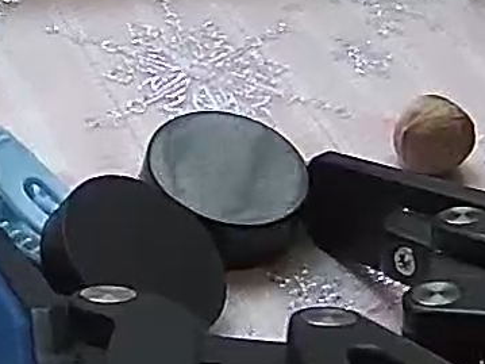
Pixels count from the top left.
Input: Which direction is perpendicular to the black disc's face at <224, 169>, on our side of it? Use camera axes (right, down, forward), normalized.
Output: x=0.22, y=-0.74, z=-0.63
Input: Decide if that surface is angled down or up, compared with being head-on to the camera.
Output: up
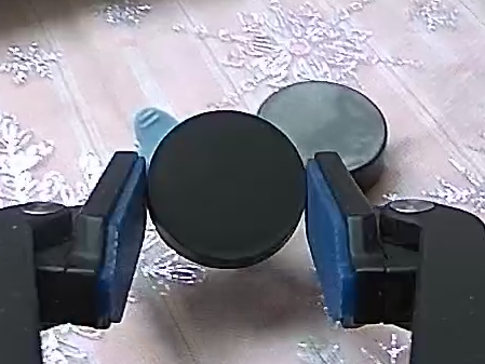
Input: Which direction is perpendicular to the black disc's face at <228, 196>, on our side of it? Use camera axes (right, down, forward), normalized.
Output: x=0.05, y=-0.21, z=-0.98
